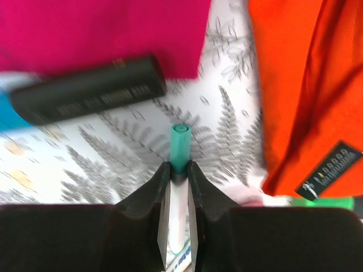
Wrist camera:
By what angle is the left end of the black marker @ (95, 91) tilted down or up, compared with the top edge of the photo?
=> 15 deg down.
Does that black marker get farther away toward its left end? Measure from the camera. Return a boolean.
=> True
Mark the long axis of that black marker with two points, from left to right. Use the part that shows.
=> (14, 112) and (162, 73)
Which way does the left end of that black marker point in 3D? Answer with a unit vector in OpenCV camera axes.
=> [-0.97, 0.20, 0.17]
